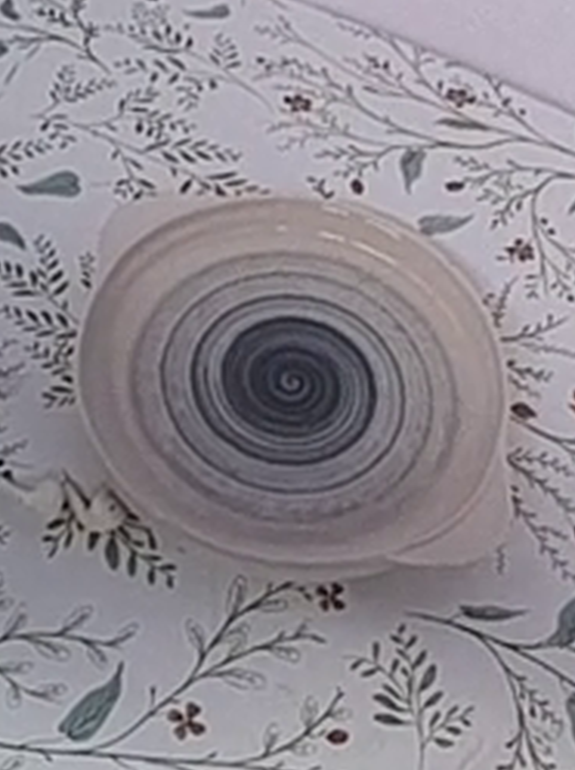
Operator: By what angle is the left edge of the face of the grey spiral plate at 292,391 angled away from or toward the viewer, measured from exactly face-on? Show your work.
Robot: Normal (right, down, forward): x=0.10, y=-0.53, z=-0.84
Result: 7 deg toward.
